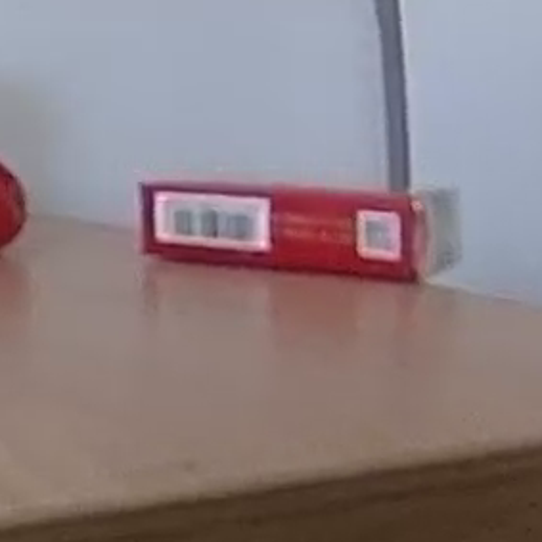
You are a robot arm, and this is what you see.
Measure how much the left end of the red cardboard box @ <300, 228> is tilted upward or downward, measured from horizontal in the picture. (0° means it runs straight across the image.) Upward by 5 degrees.
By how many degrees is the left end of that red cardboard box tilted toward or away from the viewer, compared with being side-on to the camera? Away from the viewer by 19 degrees.
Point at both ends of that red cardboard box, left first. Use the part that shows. <142, 217> and <456, 244>
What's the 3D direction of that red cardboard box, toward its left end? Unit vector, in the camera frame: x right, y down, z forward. x=-0.94, y=-0.06, z=0.34
